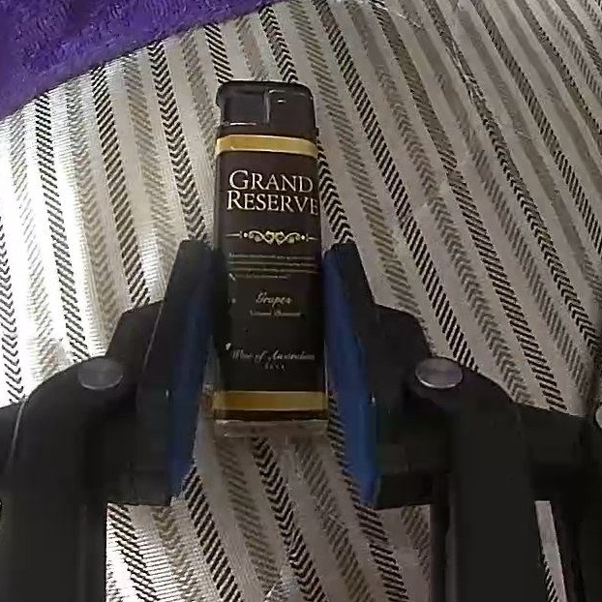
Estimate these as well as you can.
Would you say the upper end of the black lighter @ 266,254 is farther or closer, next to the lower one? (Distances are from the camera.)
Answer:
farther
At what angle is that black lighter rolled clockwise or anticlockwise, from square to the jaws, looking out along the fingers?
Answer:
3 degrees anticlockwise
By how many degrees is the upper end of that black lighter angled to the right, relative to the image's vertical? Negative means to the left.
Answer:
-2
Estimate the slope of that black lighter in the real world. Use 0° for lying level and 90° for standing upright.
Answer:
2 degrees
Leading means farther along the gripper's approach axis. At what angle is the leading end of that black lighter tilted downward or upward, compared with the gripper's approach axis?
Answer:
46 degrees upward
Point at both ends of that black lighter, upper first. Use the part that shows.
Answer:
261,81 and 273,426
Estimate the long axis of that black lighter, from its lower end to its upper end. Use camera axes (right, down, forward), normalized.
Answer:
(-0.05, -0.98, 0.17)
